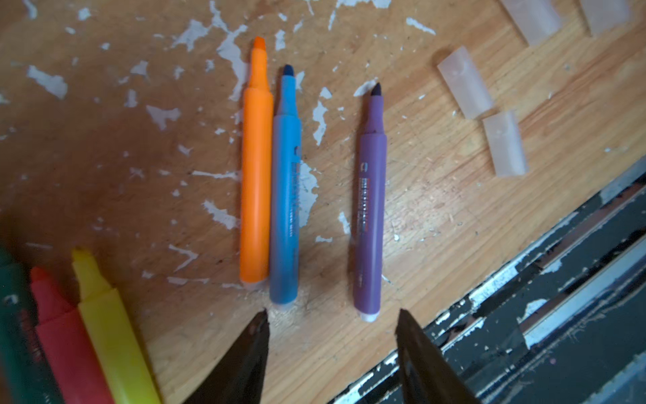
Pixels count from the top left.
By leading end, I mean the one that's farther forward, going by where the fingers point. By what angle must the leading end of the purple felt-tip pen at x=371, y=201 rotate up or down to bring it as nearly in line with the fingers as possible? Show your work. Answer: Ends: upper x=376, y=83; lower x=366, y=321
Axis, lower to upper (right, down, forward): [0.03, -1.00, -0.09]
Fingers: [0.01, -0.48, 0.88]
Result: turn it 67 deg down
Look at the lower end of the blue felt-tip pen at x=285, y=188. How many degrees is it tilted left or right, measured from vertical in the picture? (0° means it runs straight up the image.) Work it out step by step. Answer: Ends: lower x=282, y=309; upper x=287, y=64
Result: 1 deg left
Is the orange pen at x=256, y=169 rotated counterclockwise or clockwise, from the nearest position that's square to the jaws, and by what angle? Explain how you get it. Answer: Ends: upper x=259, y=37; lower x=254, y=289
Axis, lower to upper (right, down, forward): [0.04, -1.00, -0.08]
Fingers: [0.01, -0.48, 0.88]
Result: 3 deg clockwise
